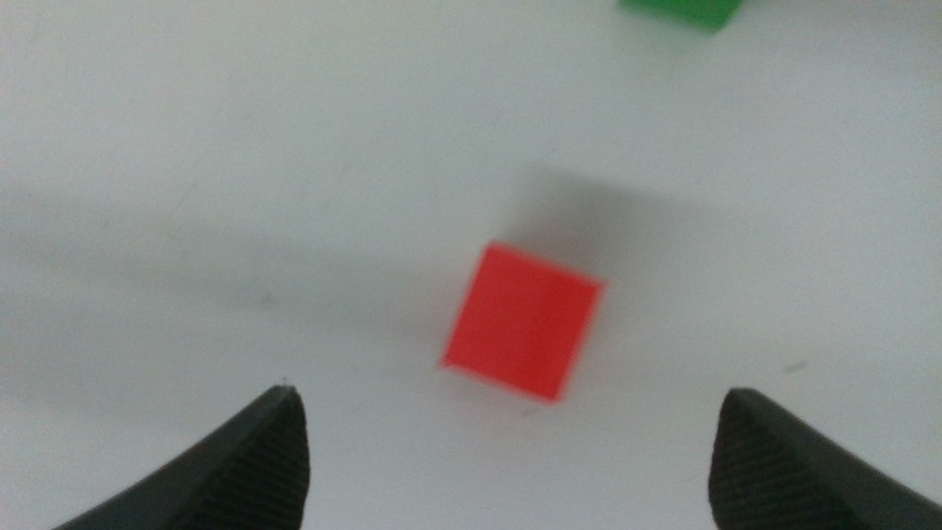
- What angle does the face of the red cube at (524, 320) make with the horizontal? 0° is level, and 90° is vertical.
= 6 degrees
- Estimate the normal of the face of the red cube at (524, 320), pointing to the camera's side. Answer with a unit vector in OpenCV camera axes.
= [0.05, 0.05, -1.00]
